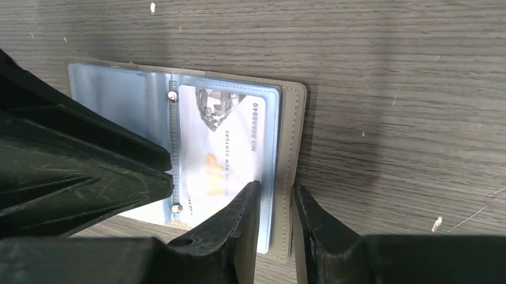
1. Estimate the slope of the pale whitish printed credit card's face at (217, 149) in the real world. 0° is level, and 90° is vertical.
0°
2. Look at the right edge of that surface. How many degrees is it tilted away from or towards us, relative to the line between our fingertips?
towards us by 22°
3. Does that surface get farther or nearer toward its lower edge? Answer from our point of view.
farther
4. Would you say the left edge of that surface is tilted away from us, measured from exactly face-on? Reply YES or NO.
YES
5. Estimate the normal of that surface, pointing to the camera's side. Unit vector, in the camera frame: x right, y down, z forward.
(-0.46, 0.21, -0.86)
